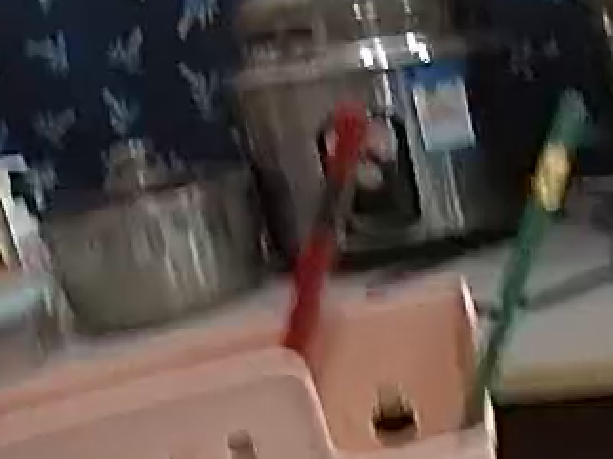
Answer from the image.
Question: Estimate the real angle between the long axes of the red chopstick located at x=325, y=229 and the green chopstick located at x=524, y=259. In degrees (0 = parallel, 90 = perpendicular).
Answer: 20 deg

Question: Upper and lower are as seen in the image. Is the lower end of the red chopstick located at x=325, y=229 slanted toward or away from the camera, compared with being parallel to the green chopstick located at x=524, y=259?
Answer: Away

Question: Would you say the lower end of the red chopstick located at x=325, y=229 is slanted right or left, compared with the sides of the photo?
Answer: Left

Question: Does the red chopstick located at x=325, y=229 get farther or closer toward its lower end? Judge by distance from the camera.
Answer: Farther

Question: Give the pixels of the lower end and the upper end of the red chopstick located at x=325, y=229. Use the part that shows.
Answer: x=295, y=358 and x=357, y=103

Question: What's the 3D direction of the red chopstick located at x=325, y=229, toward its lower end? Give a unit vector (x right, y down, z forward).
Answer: [-0.21, 0.95, 0.24]

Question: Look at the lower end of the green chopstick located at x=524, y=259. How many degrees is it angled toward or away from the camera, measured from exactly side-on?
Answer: Toward by 7 deg

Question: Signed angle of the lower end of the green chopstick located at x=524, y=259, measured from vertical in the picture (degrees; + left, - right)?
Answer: 19

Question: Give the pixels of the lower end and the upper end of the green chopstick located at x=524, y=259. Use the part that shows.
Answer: x=467, y=428 and x=581, y=92

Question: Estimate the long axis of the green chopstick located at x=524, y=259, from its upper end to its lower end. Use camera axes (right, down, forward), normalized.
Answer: [-0.29, 0.95, -0.09]

